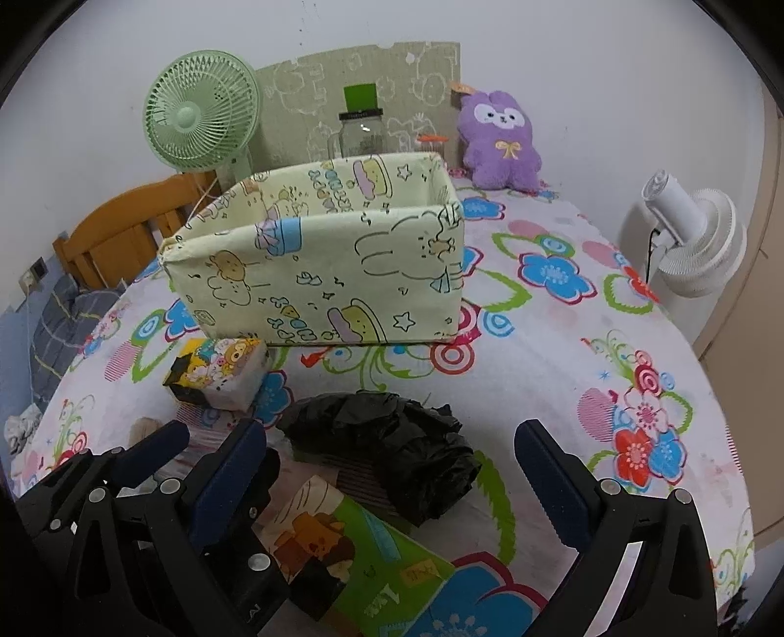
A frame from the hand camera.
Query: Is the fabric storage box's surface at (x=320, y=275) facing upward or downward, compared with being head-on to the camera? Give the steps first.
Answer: Normal (right, down, forward): x=-0.03, y=0.70, z=-0.71
Result: down
